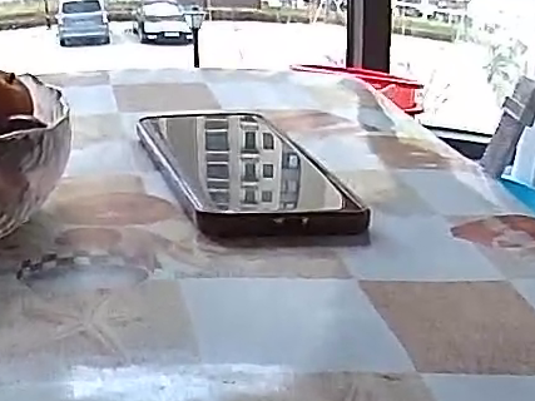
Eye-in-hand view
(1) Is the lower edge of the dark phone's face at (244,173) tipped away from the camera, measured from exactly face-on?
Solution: No.
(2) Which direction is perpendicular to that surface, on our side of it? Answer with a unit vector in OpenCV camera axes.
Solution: (0.05, -0.93, -0.36)
